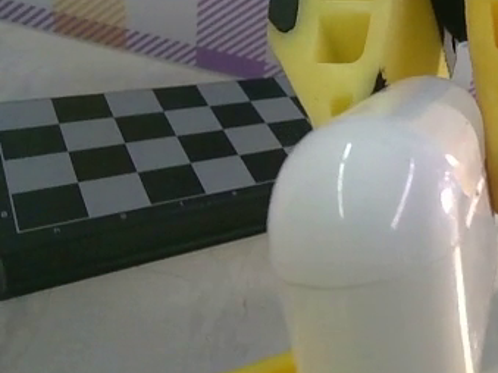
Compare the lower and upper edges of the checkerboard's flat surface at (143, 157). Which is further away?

Upper

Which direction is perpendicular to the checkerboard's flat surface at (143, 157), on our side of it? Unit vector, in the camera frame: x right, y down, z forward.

(0.04, -0.77, -0.64)

